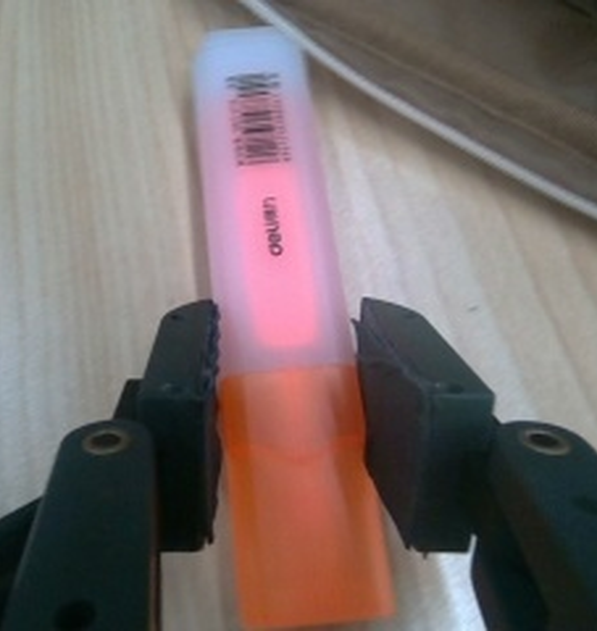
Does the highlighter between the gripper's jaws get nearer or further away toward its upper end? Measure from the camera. Further away
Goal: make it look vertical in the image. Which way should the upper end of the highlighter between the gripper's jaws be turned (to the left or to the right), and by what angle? Turn it 7 degrees to the right
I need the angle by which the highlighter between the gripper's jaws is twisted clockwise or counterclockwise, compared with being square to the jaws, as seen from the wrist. 7 degrees counterclockwise
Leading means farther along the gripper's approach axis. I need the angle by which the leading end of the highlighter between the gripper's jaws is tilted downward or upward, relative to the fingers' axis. 48 degrees upward
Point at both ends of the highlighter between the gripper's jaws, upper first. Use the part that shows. (x=242, y=27) and (x=319, y=624)
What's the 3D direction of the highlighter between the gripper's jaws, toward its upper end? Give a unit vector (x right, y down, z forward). (-0.13, -0.91, 0.39)
